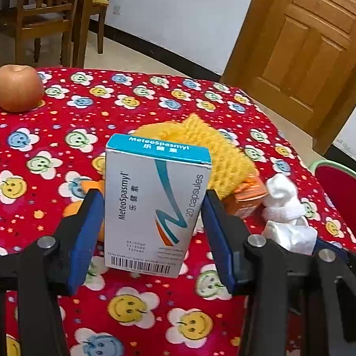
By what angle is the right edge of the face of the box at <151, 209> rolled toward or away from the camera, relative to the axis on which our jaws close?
7° toward
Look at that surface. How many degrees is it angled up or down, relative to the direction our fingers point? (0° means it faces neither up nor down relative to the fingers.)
6° down
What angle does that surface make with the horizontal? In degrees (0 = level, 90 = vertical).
76°
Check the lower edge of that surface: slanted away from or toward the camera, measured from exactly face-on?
away
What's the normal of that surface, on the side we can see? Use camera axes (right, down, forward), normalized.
x=-0.02, y=0.53, z=-0.85
